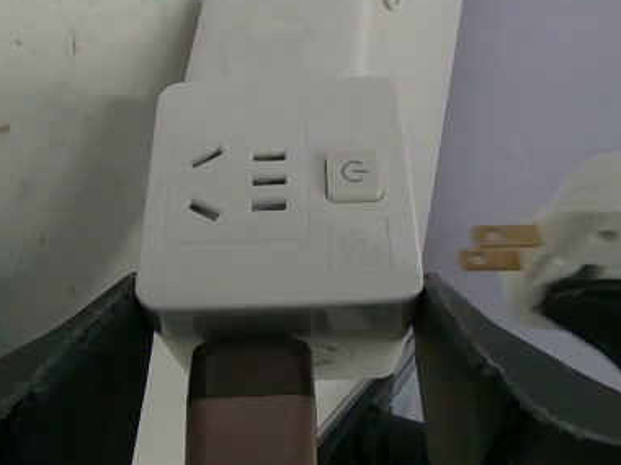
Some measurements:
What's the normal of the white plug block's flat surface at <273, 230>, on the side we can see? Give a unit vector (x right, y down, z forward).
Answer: x=-0.02, y=-0.45, z=-0.89
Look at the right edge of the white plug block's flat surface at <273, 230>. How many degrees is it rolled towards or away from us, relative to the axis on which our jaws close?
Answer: towards by 1 deg
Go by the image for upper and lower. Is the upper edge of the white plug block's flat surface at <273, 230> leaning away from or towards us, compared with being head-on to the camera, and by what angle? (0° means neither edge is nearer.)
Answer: away by 27 deg
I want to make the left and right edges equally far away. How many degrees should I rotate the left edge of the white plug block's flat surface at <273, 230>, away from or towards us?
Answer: turn it towards us by 5 deg
